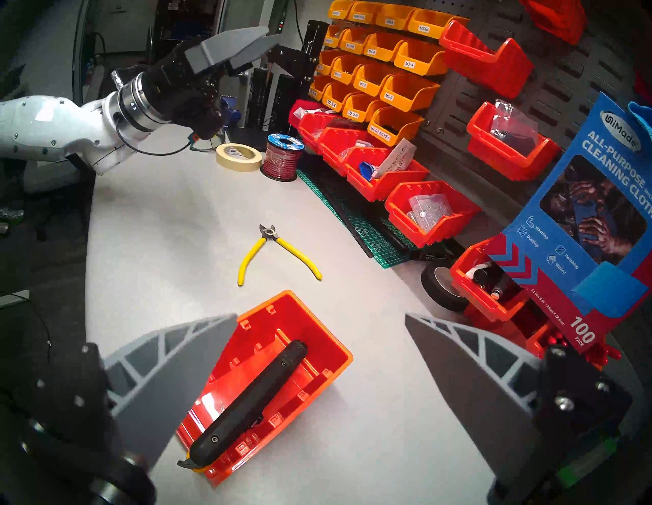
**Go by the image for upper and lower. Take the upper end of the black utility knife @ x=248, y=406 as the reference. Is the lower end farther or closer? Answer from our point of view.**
closer

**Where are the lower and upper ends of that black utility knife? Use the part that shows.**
x=185, y=472 and x=303, y=342

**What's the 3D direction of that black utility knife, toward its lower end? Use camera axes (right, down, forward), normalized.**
x=-0.39, y=0.25, z=-0.89

